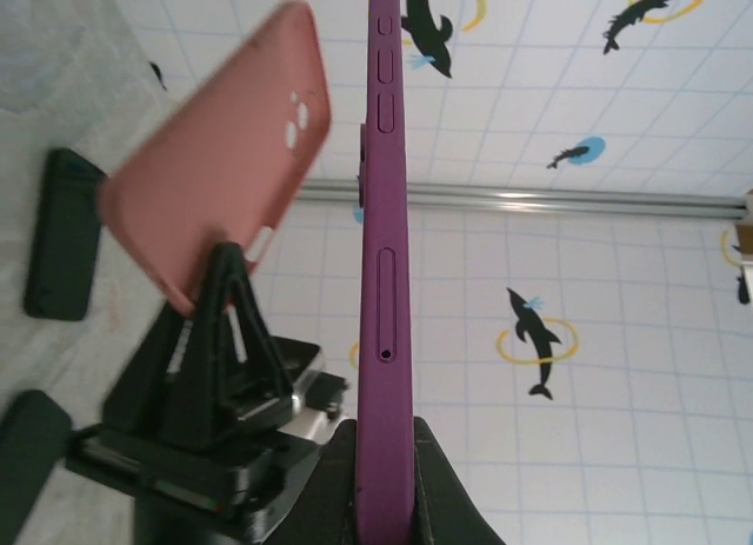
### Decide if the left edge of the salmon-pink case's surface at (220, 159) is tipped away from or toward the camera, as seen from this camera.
toward the camera

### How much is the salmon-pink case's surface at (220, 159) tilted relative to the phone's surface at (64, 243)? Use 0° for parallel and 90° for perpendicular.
17°

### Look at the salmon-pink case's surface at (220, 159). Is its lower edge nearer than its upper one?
no

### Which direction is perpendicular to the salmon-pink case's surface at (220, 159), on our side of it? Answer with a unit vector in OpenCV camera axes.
x=0.93, y=0.23, z=-0.27

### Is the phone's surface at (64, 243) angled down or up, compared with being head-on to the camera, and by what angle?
down by 3°

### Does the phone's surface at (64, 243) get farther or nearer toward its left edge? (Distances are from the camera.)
nearer

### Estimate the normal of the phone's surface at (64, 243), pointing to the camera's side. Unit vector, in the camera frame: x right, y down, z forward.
x=1.00, y=0.05, z=-0.04

